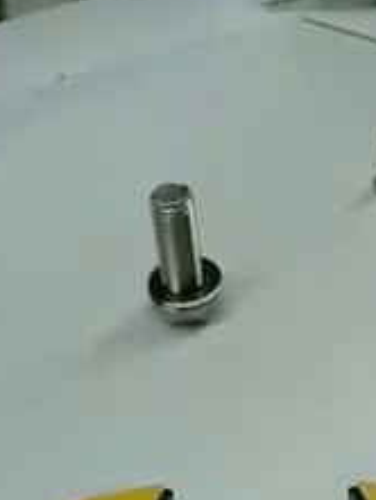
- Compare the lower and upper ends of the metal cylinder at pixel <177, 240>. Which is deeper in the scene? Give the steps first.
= Ends: lower <184, 296>; upper <169, 183>
Axis, upper to lower (right, down, forward): x=0.10, y=0.79, z=0.60
Result: The lower end
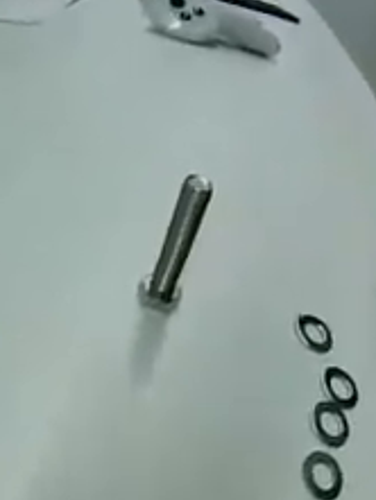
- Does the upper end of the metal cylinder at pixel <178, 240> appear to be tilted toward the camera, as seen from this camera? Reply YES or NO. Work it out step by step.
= Ends: upper <202, 176>; lower <154, 305>
Axis, lower to upper (right, down, forward): x=0.30, y=-0.69, z=-0.66
Result: YES
